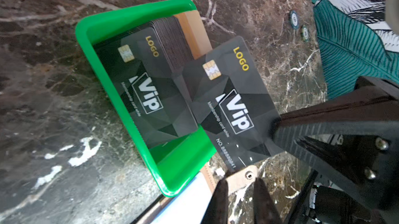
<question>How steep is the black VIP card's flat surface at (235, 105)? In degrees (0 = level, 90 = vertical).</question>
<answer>52°</answer>
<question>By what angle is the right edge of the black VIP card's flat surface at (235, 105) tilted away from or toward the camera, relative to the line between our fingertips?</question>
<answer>0°</answer>
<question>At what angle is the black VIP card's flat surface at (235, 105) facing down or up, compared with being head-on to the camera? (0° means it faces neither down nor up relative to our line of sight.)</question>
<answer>24° down</answer>
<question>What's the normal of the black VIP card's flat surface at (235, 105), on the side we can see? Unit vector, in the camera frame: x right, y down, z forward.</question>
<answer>x=-0.16, y=0.44, z=-0.88</answer>
